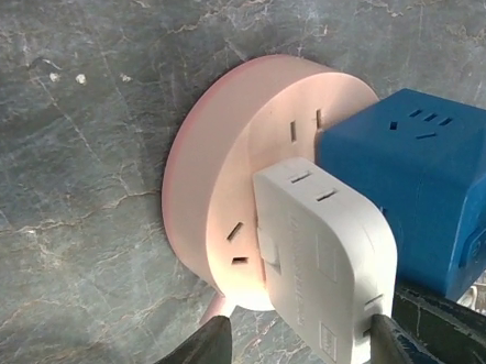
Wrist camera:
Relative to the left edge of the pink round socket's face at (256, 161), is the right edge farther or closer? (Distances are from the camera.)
Farther
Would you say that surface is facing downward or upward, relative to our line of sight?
Down
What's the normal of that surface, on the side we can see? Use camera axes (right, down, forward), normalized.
(0.62, 0.32, -0.72)
